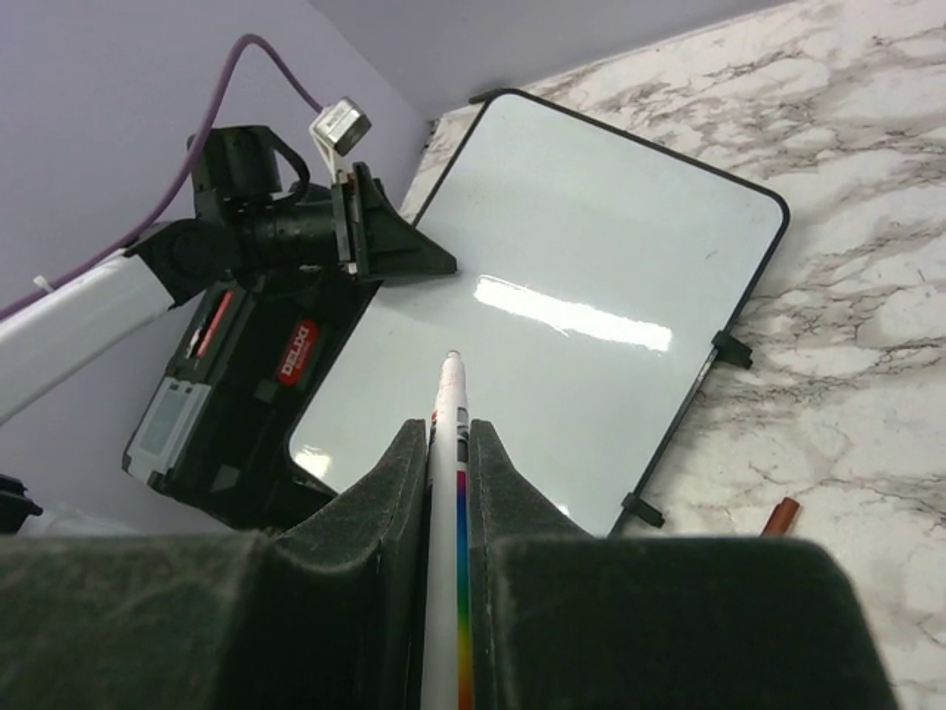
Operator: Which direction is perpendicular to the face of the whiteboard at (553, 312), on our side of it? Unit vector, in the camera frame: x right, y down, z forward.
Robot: [-0.23, -0.22, -0.95]
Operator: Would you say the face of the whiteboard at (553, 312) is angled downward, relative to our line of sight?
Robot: nope
